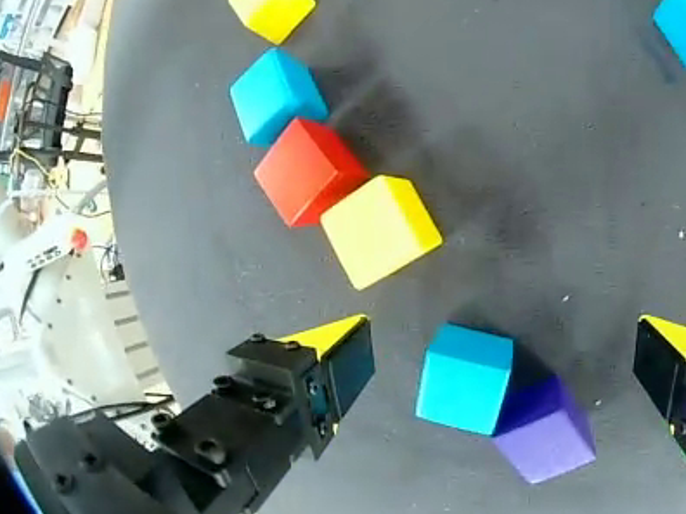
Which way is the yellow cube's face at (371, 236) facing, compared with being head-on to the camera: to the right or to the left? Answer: left
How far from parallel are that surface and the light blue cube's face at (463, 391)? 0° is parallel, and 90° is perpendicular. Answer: 2 degrees
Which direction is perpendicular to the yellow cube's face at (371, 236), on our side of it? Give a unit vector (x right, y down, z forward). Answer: x=-0.47, y=0.14, z=-0.87
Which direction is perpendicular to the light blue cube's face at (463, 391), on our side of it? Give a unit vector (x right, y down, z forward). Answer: x=-0.48, y=0.12, z=-0.87
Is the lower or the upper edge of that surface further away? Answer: lower
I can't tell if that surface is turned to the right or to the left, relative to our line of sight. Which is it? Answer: left
